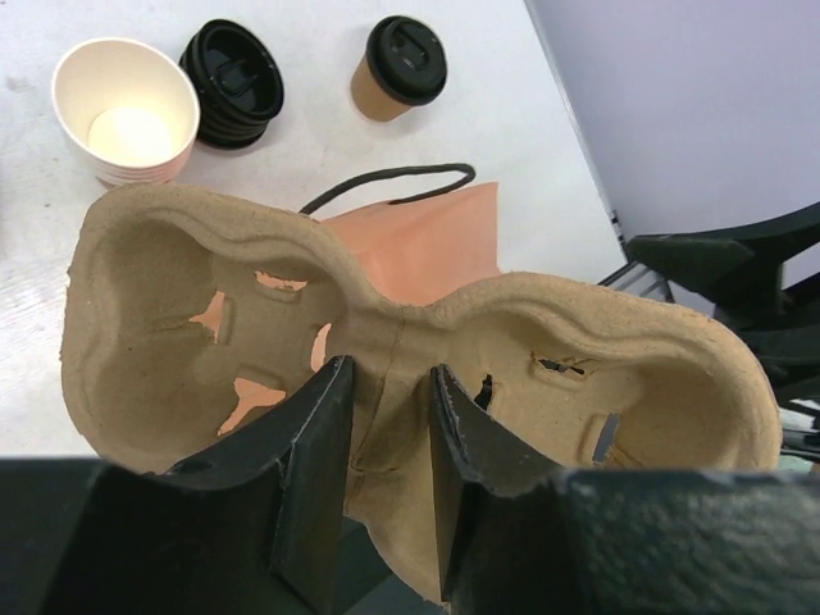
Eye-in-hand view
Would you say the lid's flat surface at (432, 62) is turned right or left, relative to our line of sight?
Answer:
right
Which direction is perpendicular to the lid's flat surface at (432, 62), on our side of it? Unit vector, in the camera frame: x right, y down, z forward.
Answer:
(0.49, -0.06, -0.87)
